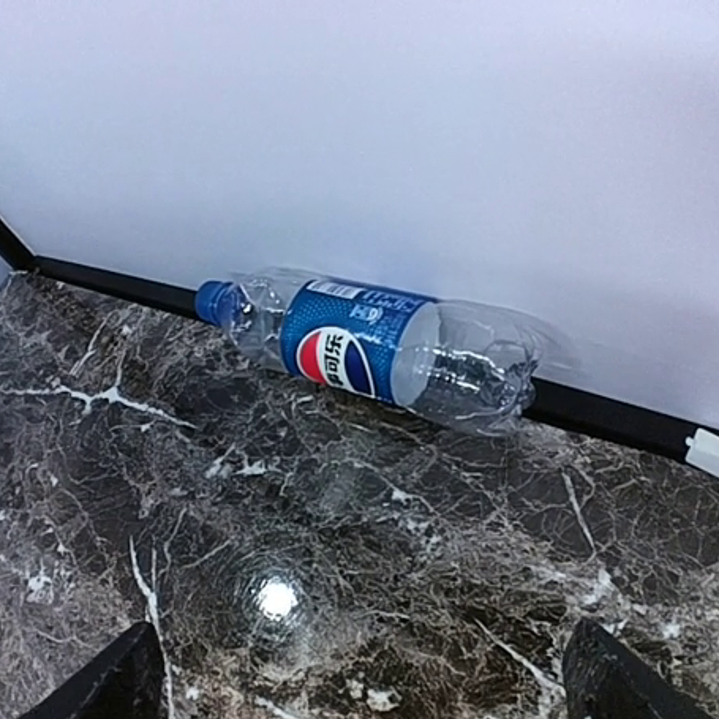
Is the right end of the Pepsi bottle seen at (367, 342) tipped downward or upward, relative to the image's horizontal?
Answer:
downward
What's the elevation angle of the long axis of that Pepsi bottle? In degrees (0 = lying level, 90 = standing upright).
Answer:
0°
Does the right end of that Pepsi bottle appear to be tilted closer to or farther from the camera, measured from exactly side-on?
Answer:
closer to the camera
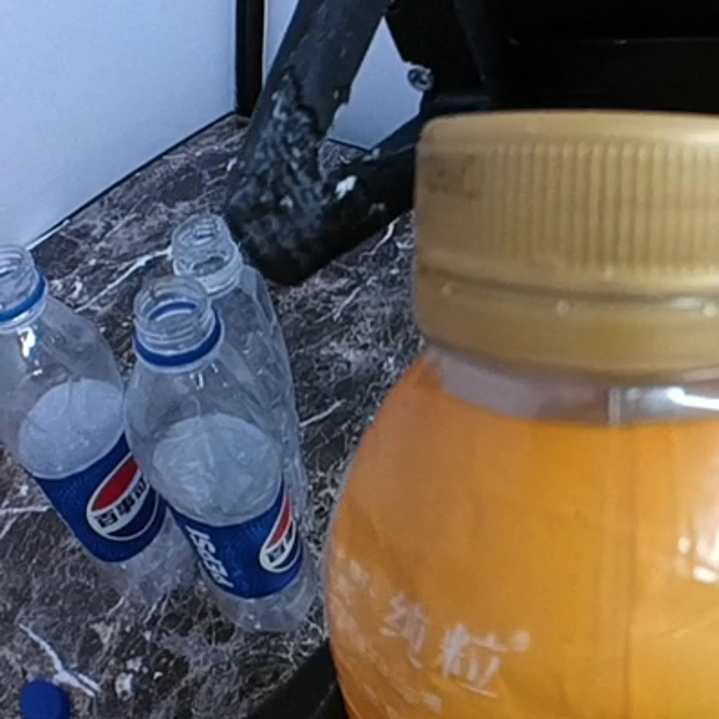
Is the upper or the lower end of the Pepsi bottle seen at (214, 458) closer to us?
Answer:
the upper end
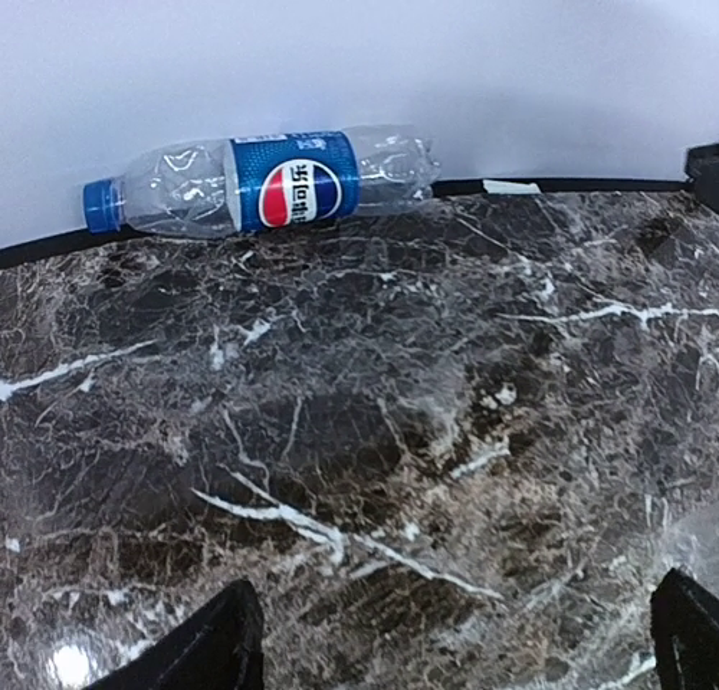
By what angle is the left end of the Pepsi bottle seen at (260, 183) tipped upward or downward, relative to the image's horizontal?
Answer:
7° downward
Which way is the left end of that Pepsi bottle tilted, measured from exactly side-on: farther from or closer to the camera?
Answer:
closer to the camera
